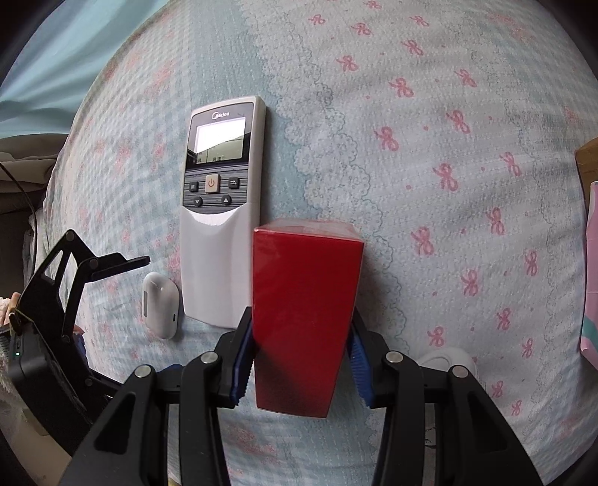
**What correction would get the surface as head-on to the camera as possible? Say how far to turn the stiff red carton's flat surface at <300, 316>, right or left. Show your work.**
Normal (right, down, forward): [-0.11, 0.19, -0.97]
Result: Turn it right by 7°

